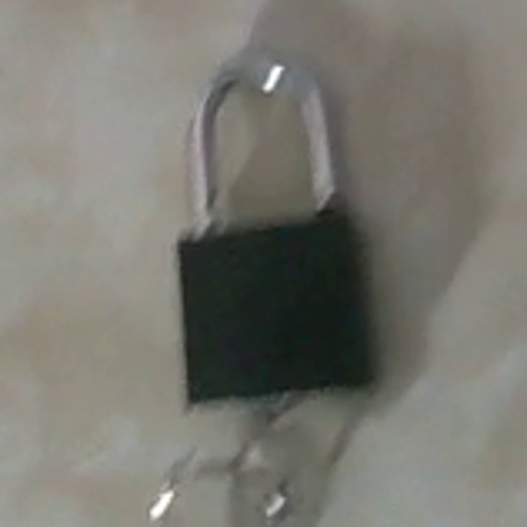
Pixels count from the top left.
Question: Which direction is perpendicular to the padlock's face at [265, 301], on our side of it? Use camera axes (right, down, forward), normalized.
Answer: (-0.28, -0.05, -0.96)

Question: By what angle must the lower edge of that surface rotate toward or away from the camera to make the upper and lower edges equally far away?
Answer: turn it away from the camera by 2 degrees

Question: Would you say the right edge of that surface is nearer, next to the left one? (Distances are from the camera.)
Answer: yes

